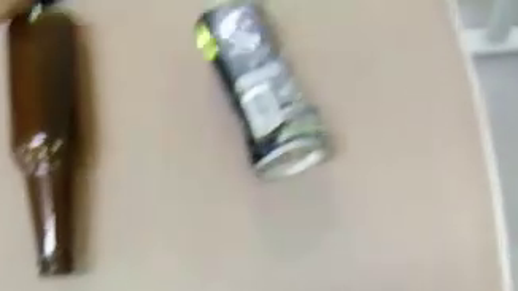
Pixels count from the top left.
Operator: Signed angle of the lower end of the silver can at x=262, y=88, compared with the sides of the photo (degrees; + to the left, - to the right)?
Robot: -26
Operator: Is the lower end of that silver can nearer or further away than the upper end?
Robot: nearer
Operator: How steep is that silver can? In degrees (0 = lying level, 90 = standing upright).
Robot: 2°
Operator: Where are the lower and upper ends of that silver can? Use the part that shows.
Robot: x=299, y=173 and x=219, y=5
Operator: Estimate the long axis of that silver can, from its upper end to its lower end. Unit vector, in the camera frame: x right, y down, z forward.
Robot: (0.36, 0.89, -0.28)
